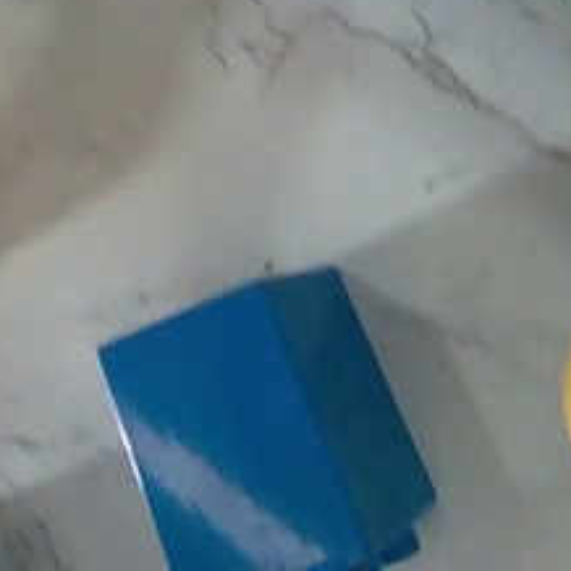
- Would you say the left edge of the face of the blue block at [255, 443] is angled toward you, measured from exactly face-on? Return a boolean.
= False
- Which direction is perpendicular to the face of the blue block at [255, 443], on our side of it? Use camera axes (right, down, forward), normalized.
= x=-0.40, y=0.08, z=-0.92
